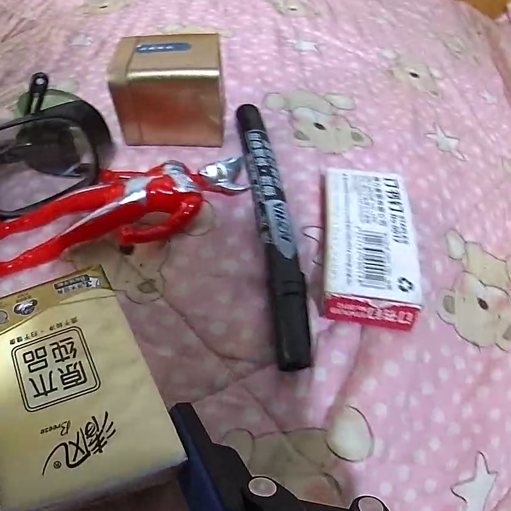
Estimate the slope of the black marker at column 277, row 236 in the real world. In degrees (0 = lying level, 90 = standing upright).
1 degree

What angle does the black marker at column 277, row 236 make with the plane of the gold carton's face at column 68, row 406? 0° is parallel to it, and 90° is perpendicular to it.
8 degrees

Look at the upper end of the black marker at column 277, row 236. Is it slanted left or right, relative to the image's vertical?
Left

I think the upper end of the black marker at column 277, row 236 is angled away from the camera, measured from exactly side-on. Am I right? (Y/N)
Y

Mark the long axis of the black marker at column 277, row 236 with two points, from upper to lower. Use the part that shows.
column 243, row 105 and column 295, row 370

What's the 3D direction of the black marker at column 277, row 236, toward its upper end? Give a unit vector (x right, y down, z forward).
(-0.11, -0.84, 0.52)

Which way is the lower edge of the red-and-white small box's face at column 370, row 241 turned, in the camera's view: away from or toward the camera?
Toward

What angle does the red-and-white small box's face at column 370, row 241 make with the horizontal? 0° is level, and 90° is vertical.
13 degrees

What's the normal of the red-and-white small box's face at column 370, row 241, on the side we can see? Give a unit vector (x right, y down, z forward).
(-0.08, -0.65, -0.75)

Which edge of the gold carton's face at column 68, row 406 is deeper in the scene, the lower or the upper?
Upper

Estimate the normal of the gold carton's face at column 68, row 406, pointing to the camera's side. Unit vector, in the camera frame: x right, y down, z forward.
(0.19, -0.65, -0.73)

